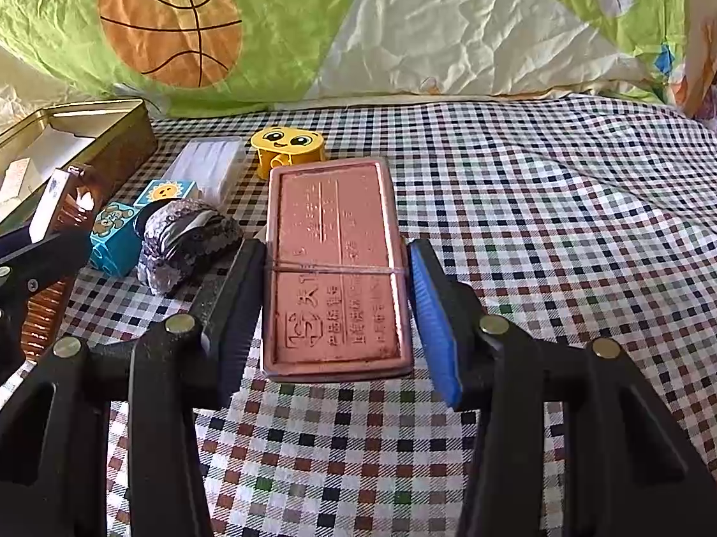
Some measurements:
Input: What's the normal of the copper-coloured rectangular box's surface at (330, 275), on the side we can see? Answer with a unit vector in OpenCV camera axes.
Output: [-0.07, -0.37, -0.93]
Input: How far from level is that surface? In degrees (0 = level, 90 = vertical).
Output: 22°
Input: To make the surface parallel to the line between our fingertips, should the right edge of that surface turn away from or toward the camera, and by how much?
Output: turn it 7° away from the camera
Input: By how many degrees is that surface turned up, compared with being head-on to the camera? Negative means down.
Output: 21
